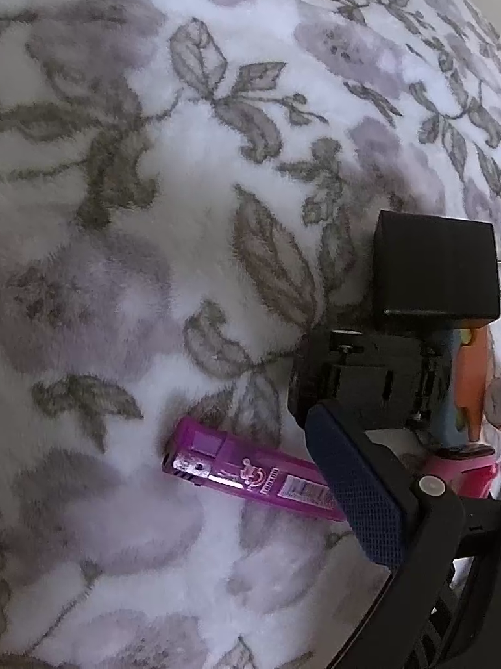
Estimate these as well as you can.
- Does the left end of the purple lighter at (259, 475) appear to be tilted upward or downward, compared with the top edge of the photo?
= Upward
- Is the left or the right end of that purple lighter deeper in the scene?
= The right end
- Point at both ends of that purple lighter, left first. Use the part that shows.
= (169, 439) and (350, 505)
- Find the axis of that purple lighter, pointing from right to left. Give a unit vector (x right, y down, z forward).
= [-0.84, -0.43, -0.34]
